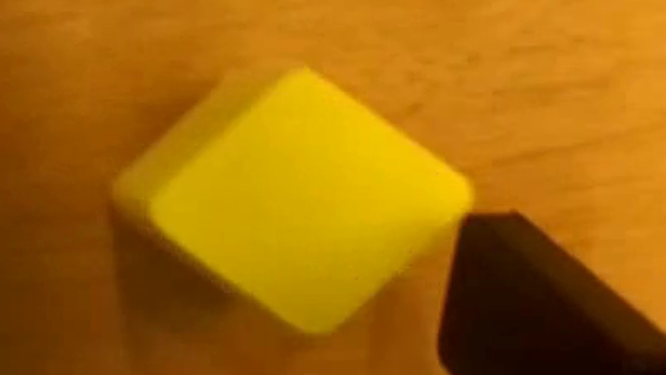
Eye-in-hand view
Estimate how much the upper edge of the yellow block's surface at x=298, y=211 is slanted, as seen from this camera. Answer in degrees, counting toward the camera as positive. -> -1
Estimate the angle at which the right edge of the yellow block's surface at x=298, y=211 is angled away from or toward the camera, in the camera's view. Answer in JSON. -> {"direction": "away", "degrees": 15}
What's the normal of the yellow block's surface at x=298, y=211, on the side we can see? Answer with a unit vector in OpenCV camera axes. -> (0.28, -0.03, -0.96)
